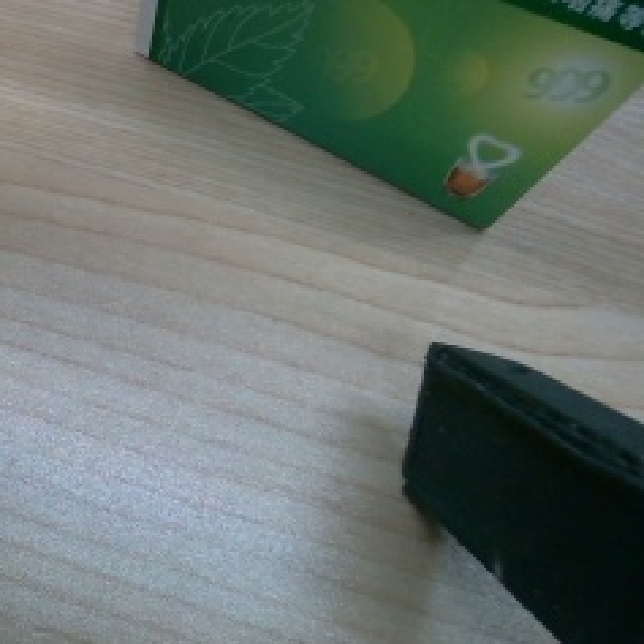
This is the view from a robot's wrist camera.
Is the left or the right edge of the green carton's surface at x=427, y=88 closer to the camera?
Right
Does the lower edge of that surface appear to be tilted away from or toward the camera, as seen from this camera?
Away
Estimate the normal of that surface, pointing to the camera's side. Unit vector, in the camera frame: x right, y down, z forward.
(-0.40, 0.69, -0.60)
